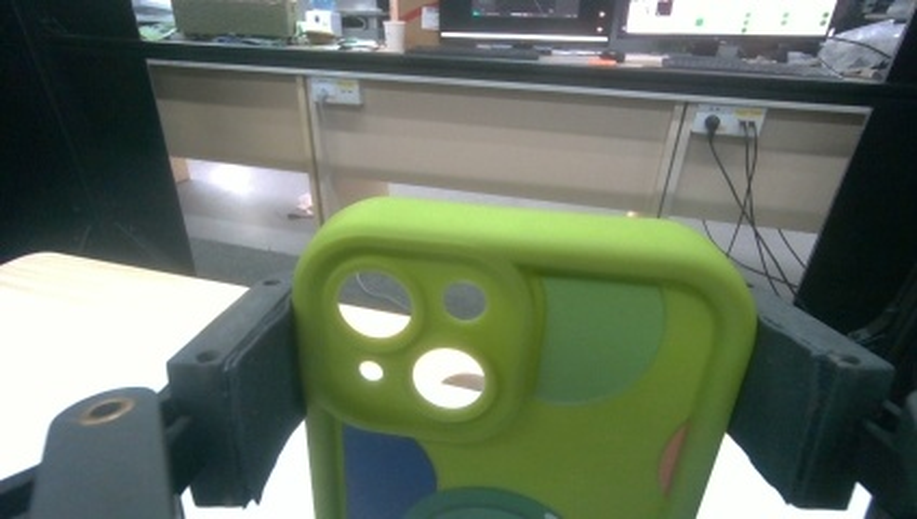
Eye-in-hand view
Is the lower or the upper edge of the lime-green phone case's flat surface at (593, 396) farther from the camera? Lower
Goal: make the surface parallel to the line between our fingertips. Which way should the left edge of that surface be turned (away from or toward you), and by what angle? Turn it toward me by 5°
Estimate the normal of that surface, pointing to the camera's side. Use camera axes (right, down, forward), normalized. [-0.09, 0.29, -0.95]
